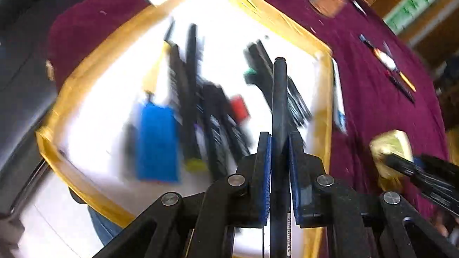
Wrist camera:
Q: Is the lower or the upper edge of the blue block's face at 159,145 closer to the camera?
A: Lower.
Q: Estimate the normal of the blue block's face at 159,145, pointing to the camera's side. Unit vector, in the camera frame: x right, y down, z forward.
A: x=0.34, y=-0.38, z=-0.86
